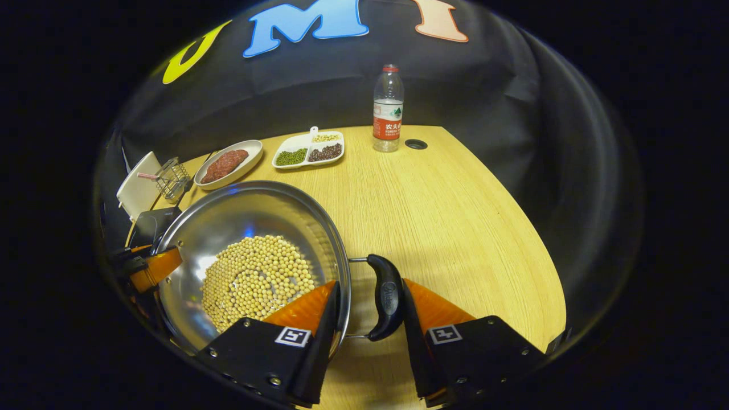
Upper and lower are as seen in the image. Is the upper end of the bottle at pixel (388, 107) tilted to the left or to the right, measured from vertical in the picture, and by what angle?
3 deg right
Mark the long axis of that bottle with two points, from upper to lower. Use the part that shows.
(390, 64) and (385, 151)
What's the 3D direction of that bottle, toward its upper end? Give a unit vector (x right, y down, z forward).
x=0.01, y=-0.77, z=-0.64
